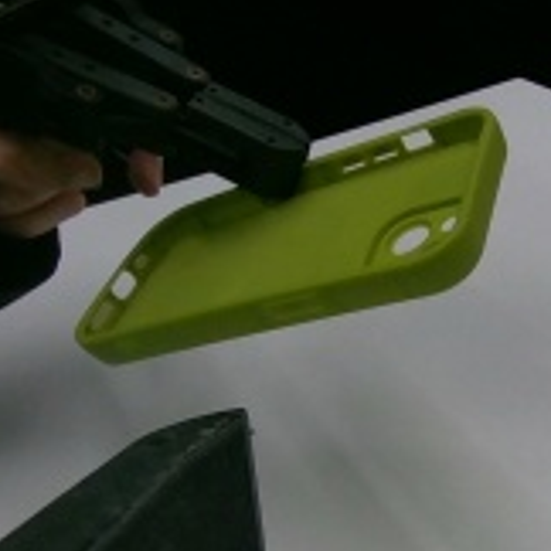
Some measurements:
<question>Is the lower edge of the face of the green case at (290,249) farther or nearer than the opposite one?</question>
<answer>Nearer.</answer>
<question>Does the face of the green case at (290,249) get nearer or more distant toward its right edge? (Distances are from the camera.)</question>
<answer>Nearer.</answer>
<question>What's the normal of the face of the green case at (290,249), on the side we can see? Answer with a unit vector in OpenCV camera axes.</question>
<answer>(-0.56, -0.71, -0.42)</answer>
